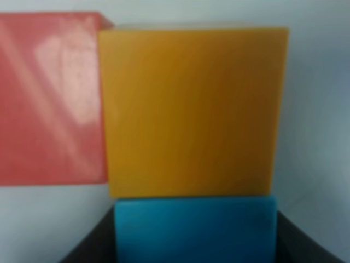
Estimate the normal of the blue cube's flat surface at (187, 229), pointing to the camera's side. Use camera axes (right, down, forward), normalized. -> x=0.00, y=0.17, z=-0.98
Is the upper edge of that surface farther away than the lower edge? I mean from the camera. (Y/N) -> N
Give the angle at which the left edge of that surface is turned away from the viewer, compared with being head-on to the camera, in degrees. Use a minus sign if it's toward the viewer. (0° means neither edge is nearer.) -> -2
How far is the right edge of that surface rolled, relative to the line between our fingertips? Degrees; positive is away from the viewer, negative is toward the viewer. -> -1
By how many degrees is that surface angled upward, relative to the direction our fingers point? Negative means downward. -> 12
